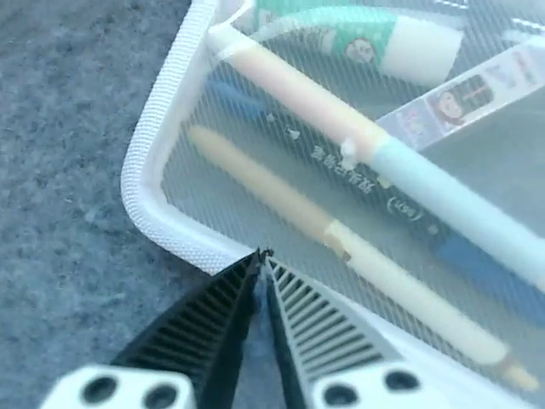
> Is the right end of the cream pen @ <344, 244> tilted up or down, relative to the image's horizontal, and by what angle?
down by 37°
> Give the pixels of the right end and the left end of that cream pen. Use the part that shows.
<537, 388> and <188, 127>
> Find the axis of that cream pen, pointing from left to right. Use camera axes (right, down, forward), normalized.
x=0.78, y=0.59, z=-0.19
